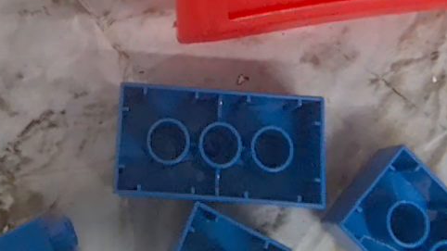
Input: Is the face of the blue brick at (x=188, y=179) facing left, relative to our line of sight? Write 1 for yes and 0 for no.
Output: 0
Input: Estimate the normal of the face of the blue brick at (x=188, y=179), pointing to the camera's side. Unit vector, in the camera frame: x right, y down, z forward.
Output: [0.21, -0.10, -0.97]
